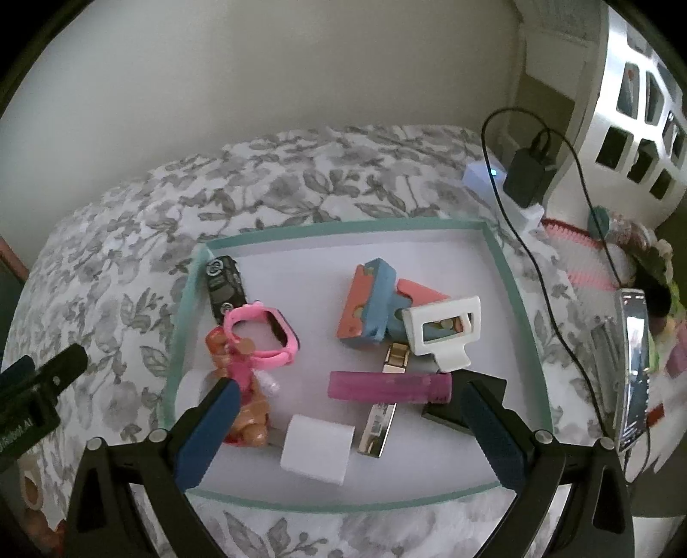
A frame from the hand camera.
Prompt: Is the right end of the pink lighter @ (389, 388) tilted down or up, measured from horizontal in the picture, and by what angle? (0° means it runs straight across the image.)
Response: 2° down.

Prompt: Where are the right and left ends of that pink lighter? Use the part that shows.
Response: (451, 389) and (328, 385)

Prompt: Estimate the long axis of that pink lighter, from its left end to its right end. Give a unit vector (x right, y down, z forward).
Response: (0.96, -0.03, -0.26)

